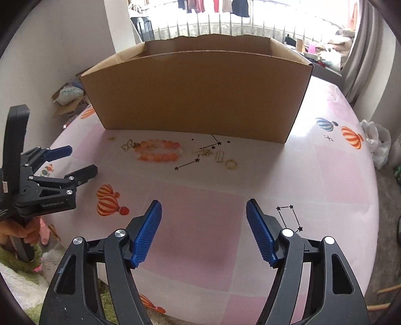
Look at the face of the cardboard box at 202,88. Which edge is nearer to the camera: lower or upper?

upper

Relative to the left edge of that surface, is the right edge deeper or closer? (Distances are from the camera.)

closer

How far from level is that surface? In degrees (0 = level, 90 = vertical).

88°

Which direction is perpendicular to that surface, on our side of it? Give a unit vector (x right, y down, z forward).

x=-0.21, y=0.80, z=-0.57

